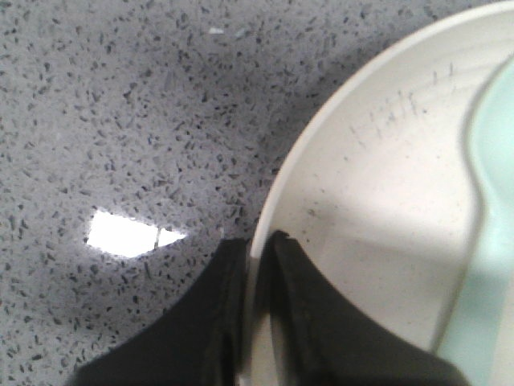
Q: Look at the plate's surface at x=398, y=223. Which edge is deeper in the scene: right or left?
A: Right.
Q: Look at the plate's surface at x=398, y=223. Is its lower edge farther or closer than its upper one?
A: Farther.
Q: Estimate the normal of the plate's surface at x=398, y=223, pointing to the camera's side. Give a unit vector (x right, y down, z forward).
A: (0.07, 0.10, -0.99)
